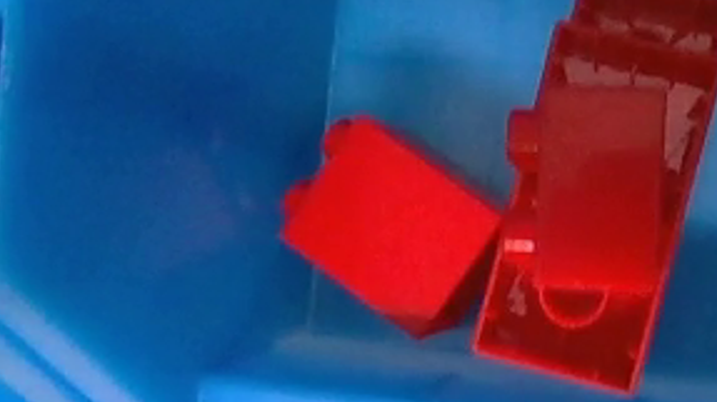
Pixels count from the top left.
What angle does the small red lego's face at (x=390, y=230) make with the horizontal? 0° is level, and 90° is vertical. 4 degrees.
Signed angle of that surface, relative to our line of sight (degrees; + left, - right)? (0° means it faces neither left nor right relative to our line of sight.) 20
